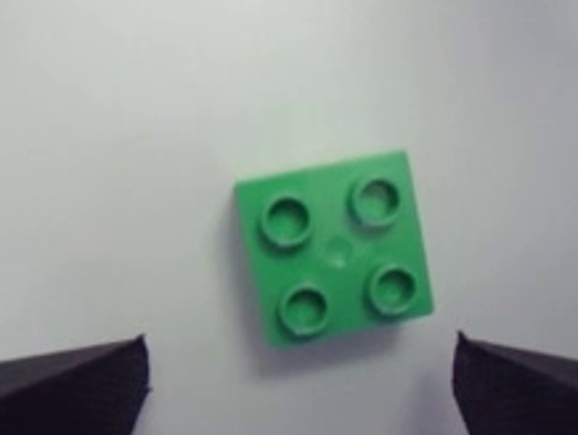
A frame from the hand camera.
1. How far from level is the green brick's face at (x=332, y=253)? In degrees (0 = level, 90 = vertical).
2 degrees
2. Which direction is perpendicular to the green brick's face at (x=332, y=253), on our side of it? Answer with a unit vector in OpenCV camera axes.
x=0.05, y=0.08, z=-1.00
